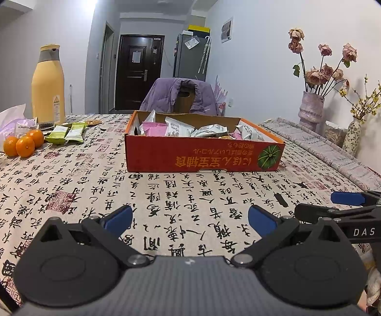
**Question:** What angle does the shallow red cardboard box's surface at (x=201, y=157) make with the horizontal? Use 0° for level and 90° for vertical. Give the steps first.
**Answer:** Normal (right, down, forward): [0.20, 0.48, -0.85]
Up: [0.12, -0.90, -0.41]
Result: 87 deg

